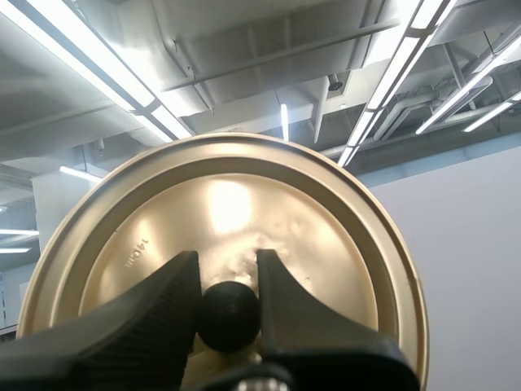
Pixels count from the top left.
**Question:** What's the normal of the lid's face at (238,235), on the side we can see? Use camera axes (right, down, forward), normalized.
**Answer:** x=0.05, y=-0.23, z=-0.97

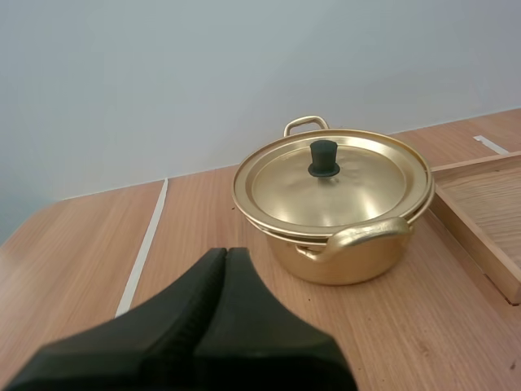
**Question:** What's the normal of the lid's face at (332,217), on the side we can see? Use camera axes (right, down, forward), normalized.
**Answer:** x=-0.19, y=-0.81, z=-0.55

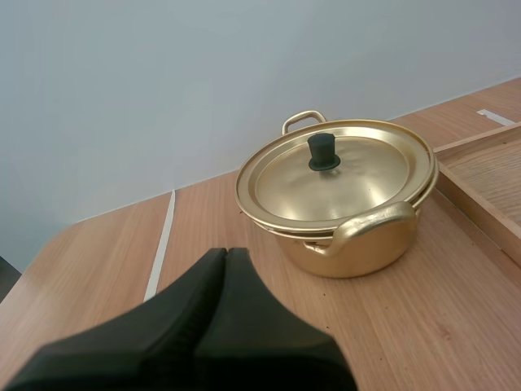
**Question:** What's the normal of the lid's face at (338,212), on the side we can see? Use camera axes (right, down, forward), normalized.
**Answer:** x=-0.30, y=-0.79, z=-0.53

